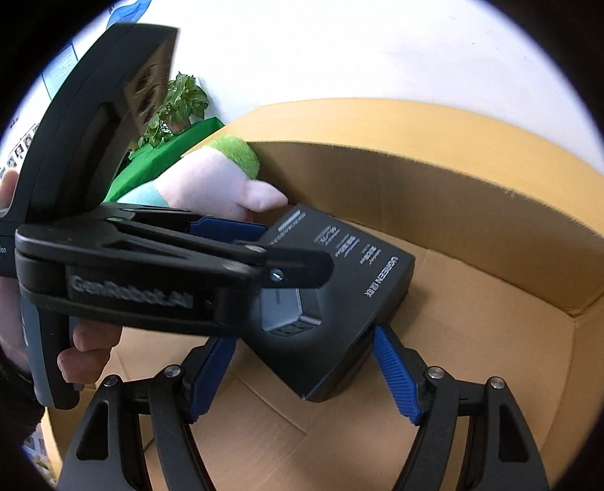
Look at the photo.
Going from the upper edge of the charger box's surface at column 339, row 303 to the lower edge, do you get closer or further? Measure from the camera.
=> Closer
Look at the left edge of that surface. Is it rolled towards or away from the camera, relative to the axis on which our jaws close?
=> Away
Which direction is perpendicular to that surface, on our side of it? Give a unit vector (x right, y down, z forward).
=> (-0.20, -0.65, -0.73)
